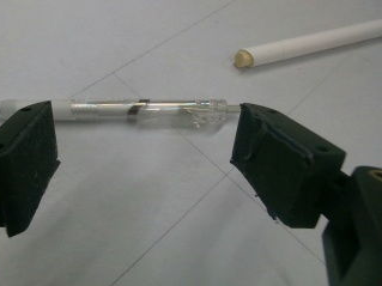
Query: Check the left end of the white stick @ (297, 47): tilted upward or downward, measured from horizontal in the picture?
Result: downward
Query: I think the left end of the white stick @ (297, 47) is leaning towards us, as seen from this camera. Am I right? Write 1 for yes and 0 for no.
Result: 1
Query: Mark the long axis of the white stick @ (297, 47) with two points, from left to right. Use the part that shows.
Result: (234, 61) and (381, 27)
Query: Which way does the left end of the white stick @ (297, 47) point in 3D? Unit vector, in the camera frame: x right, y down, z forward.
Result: x=-0.89, y=0.25, z=-0.39
